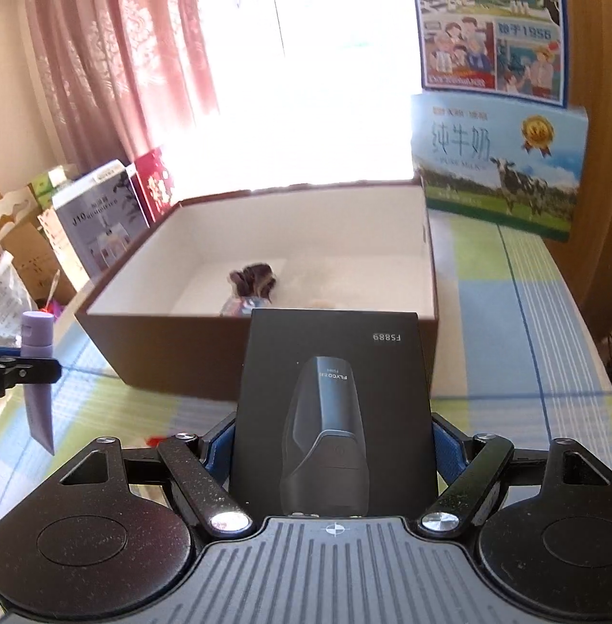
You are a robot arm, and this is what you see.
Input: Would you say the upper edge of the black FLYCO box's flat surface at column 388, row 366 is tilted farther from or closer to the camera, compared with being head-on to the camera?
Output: Farther from the camera
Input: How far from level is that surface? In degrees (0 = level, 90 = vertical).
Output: 13°
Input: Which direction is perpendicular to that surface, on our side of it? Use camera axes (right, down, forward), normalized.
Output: [-0.05, -0.61, -0.79]
